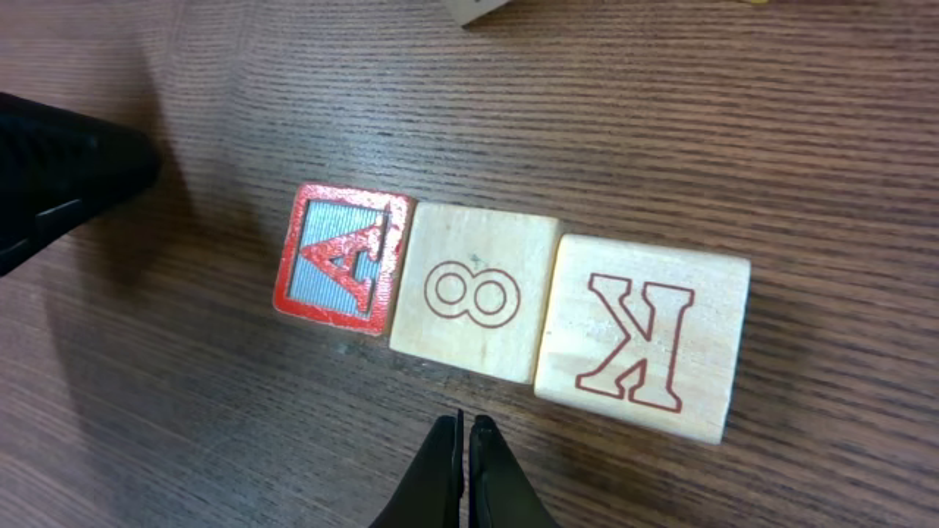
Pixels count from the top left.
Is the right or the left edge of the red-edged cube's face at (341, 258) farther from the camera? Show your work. Normal (right, down, forward): [-0.36, -0.10, -0.93]
Result: left
